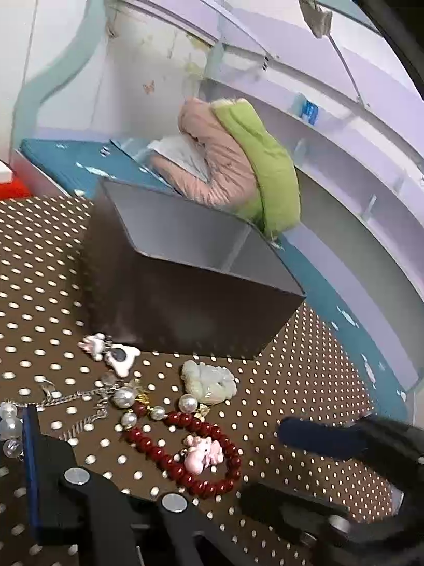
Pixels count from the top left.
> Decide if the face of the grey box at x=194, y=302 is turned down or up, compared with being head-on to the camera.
Down.
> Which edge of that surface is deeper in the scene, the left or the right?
The right edge.
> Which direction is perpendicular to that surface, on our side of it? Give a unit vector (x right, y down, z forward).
[0.39, 0.65, -0.65]
